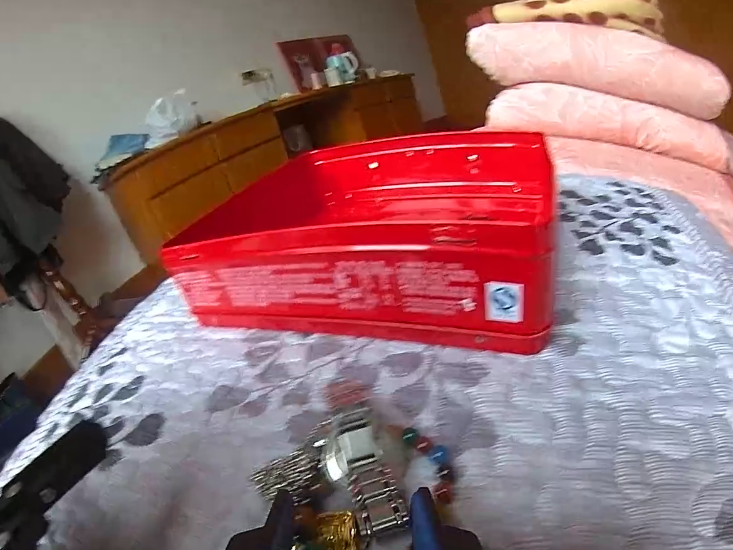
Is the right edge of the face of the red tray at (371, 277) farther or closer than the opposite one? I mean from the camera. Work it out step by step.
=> Normal (right, down, forward): (-0.38, 0.51, -0.77)
Result: closer
